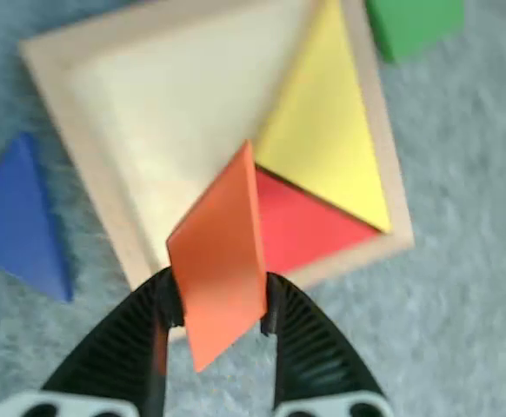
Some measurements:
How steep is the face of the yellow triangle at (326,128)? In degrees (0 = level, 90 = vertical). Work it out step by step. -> Normal (right, down, forward): [0.25, 0.20, -0.95]
Up: [0.24, 0.21, -0.95]
Result: 1°
